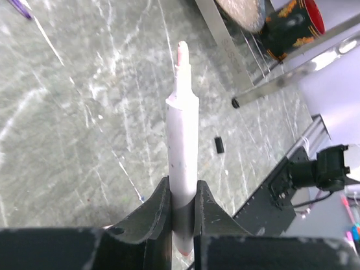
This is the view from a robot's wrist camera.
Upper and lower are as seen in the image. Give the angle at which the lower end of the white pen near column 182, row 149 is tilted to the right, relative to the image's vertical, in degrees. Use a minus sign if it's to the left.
1
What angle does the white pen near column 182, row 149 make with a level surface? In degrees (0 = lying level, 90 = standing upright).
34 degrees
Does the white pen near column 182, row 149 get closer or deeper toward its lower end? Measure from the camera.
Deeper
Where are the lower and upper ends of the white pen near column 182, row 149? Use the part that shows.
column 183, row 255 and column 181, row 41
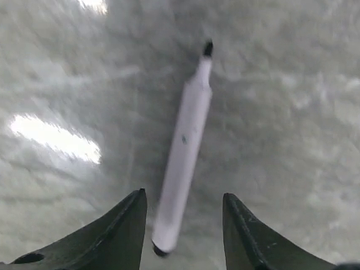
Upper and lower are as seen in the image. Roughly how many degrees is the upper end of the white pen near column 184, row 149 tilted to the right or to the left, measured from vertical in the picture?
Right by 13 degrees
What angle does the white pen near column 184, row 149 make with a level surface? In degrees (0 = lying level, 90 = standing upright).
1 degree
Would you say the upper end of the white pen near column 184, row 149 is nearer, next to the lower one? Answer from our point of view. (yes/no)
Yes
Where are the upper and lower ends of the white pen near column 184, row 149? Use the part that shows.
column 208, row 41 and column 161, row 256
